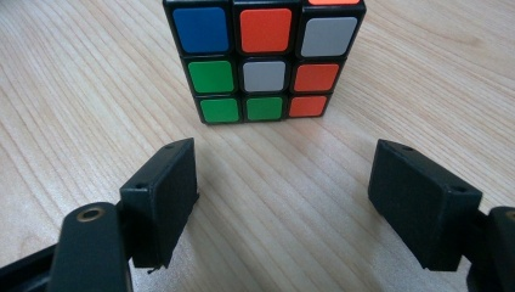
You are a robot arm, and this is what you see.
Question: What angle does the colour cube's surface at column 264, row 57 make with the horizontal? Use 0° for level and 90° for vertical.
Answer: 88 degrees

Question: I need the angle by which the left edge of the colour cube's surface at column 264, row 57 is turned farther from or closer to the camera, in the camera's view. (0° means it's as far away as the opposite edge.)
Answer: 5 degrees closer to the camera

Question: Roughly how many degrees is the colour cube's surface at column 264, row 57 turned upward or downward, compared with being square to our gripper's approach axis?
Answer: 42 degrees downward

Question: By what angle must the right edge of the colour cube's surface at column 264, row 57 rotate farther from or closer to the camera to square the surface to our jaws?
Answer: turn it 3 degrees closer to the camera

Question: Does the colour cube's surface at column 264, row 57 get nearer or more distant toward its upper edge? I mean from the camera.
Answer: nearer

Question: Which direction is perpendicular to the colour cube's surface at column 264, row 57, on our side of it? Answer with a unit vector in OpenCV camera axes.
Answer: (0.05, 0.86, -0.51)

